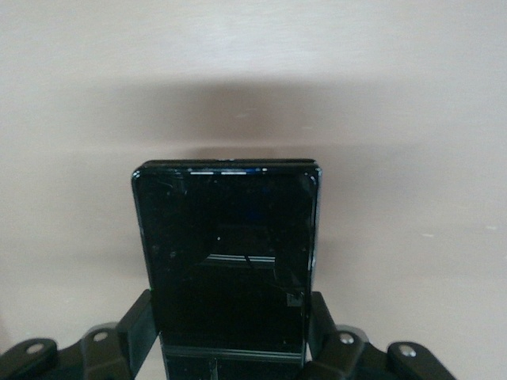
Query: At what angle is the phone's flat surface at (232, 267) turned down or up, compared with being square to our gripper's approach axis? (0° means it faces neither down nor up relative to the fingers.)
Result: Down by 13°.
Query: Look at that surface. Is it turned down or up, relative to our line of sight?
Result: Down.
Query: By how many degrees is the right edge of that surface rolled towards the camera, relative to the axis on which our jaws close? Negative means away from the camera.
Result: 3
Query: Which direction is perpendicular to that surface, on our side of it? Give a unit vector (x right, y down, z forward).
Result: (-0.05, 0.34, -0.94)
